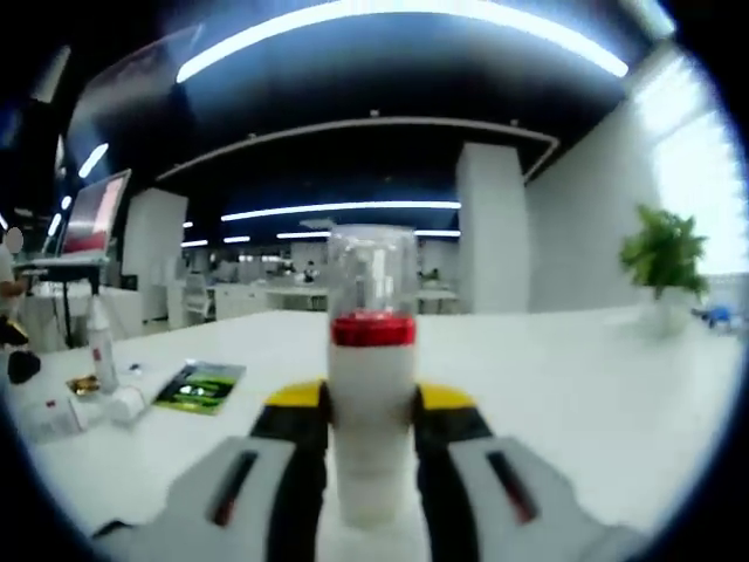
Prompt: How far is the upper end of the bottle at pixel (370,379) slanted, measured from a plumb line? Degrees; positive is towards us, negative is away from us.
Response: -5

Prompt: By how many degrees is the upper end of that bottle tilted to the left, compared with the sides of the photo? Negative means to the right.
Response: 0

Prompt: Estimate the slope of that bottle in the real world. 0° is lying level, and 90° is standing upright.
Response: 84°

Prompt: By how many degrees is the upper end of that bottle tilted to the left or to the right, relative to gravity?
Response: 1° left

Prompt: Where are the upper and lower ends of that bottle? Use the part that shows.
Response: (370,226) and (371,527)

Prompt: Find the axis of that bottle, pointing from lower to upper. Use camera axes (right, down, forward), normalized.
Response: [0.00, -1.00, 0.08]

